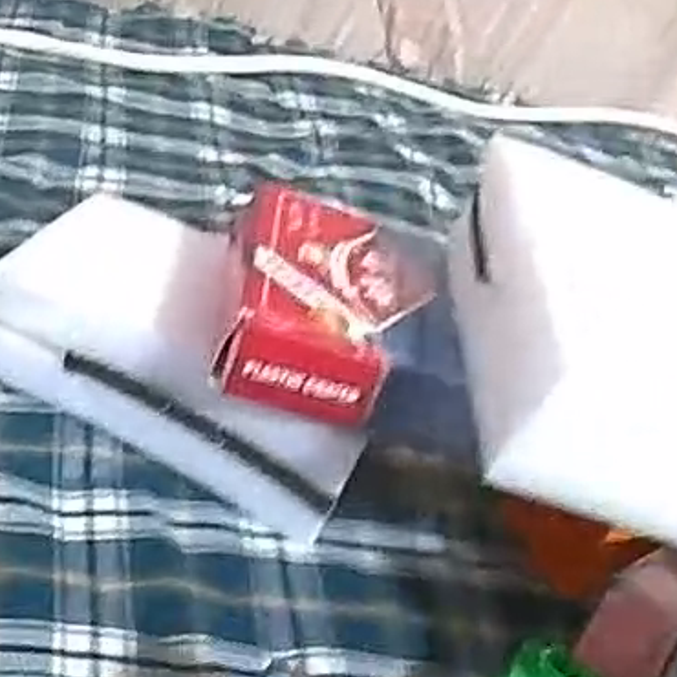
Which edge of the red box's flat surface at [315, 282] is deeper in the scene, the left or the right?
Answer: right
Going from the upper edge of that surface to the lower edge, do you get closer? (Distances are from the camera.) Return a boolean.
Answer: true
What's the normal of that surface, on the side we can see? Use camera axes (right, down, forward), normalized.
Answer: x=0.29, y=-0.81, z=-0.51
